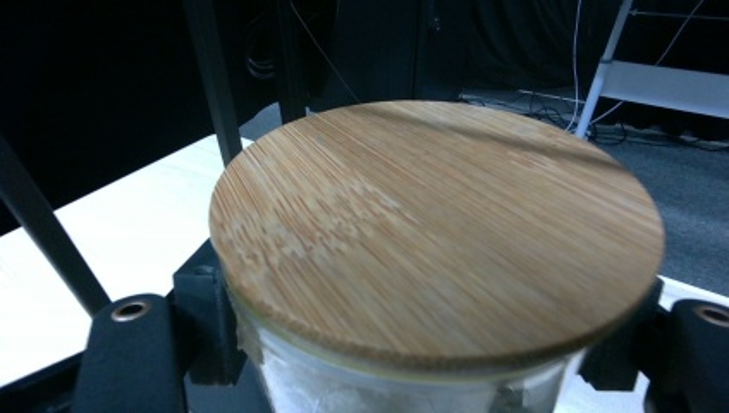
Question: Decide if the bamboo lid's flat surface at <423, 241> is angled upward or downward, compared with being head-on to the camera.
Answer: Up.

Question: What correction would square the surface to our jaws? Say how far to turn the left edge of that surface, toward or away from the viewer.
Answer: Turn it 1° toward the viewer.

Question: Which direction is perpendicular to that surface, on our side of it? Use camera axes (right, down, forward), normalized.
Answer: (-0.01, -0.77, -0.63)

